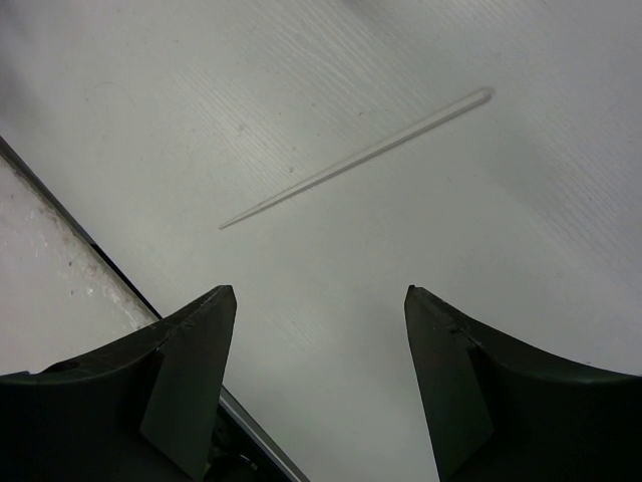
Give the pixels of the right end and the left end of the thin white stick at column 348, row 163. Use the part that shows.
column 492, row 91 and column 219, row 228
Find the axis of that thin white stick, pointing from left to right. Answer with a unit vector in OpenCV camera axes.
(0.82, -0.34, -0.46)
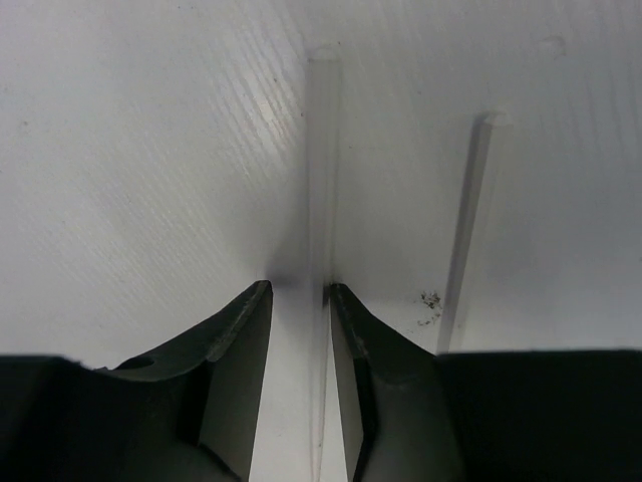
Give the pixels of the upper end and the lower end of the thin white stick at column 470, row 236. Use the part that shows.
column 496, row 113 and column 445, row 353
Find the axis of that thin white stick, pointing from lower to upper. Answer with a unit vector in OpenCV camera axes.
(-0.02, -0.85, -0.52)
